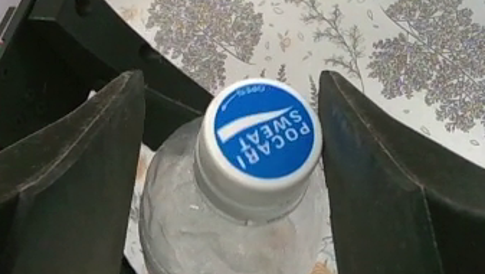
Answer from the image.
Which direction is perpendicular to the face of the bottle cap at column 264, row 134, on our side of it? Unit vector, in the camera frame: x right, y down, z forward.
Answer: (0.11, -0.37, -0.92)
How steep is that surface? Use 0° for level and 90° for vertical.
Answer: 43°
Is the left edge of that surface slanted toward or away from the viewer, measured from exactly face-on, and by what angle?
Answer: 9° toward the viewer
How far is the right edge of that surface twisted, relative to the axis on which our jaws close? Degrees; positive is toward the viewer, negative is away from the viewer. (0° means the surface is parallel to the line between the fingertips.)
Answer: -6
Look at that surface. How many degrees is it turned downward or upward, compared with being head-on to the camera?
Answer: 22° upward
